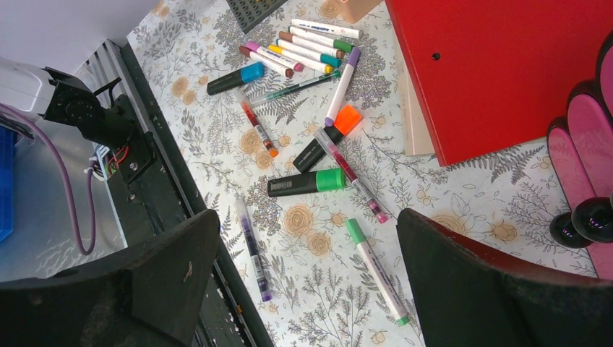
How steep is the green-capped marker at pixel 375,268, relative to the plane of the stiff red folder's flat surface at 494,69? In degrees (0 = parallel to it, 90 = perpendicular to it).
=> 21°
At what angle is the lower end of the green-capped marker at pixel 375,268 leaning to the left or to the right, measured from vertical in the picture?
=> right by 29°
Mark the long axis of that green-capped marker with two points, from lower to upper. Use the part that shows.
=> 406,324 and 348,219
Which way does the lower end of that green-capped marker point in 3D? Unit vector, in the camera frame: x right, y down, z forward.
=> [0.42, 0.80, -0.44]
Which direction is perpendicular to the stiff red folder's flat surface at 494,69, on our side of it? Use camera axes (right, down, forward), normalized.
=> [-0.20, 0.02, -0.98]
